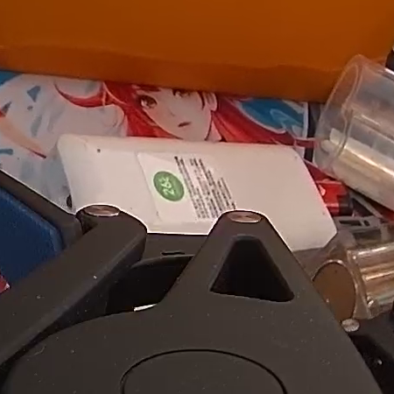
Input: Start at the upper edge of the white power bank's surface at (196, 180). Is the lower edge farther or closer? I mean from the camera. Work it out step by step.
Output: Normal (right, down, forward): x=0.54, y=-0.59, z=-0.60
Result: Closer
